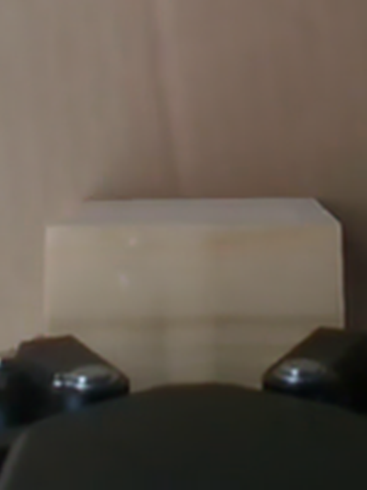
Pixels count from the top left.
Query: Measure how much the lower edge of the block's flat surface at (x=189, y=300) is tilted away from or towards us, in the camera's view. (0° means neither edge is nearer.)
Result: 0°
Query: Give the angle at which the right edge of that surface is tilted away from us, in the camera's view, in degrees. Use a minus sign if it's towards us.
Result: -4
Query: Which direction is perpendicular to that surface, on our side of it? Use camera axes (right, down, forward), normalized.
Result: (-0.08, -0.05, -1.00)
